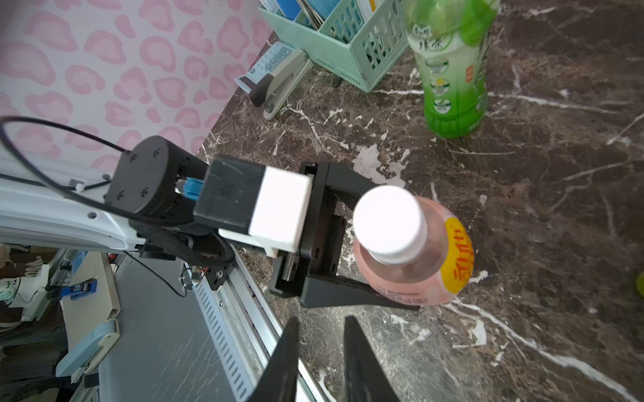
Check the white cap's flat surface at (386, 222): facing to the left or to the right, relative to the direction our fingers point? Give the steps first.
Normal (right, down, forward): [-0.32, -0.20, -0.92]
Fingers: [0.00, -0.44, 0.90]
Result: To the left.
